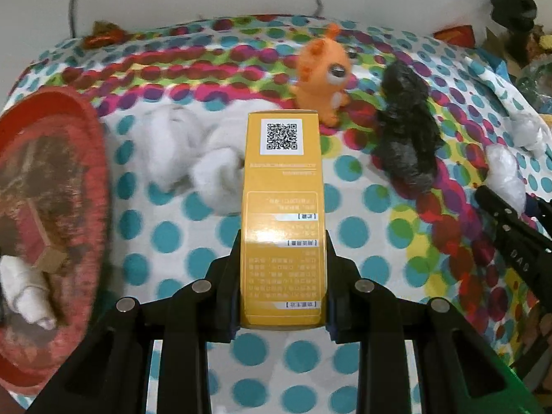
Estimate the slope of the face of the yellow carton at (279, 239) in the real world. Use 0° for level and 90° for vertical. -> 7°
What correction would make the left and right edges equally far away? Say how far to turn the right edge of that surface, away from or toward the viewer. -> turn it 1° away from the viewer
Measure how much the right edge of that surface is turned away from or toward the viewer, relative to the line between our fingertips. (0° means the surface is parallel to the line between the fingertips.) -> 1° toward
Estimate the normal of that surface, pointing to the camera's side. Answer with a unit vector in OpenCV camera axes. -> x=-0.03, y=-0.23, z=-0.97
